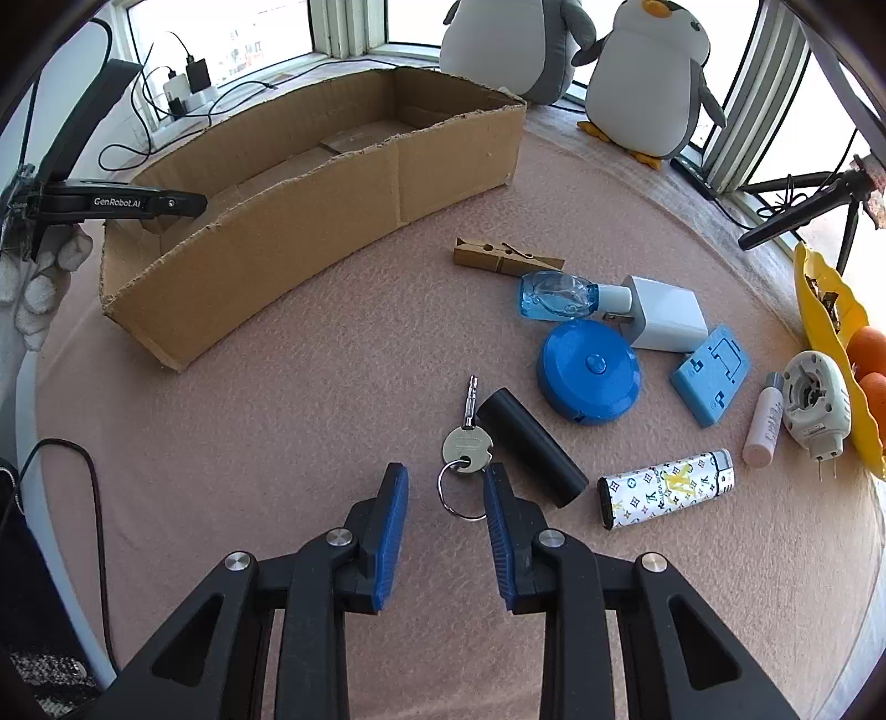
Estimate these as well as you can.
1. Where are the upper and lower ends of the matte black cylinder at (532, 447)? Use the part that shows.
(487, 398) and (577, 497)
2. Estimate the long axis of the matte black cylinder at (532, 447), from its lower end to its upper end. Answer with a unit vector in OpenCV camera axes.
[-0.63, -0.68, 0.37]
